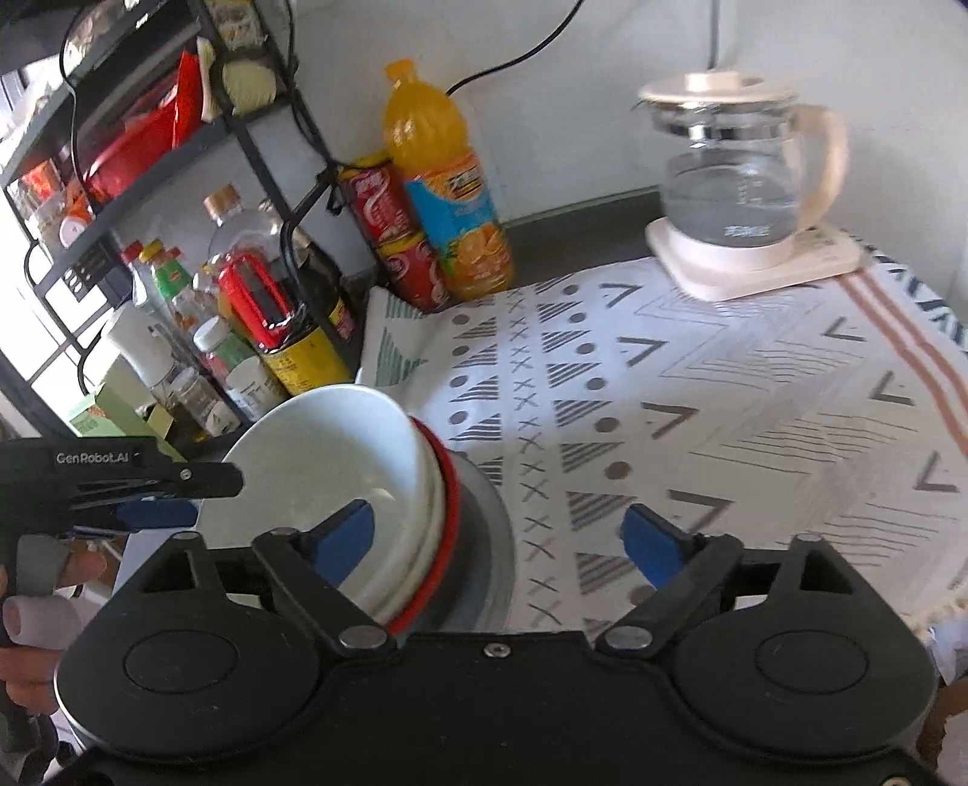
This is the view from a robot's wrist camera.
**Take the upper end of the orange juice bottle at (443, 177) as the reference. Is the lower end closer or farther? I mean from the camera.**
Farther.

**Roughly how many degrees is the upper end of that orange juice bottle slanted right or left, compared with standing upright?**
Right by 1°.

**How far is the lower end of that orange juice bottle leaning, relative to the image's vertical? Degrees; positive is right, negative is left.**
21

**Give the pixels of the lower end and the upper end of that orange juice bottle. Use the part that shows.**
(488, 295) and (397, 61)

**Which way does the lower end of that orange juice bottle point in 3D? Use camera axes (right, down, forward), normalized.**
(0.32, 0.73, 0.61)

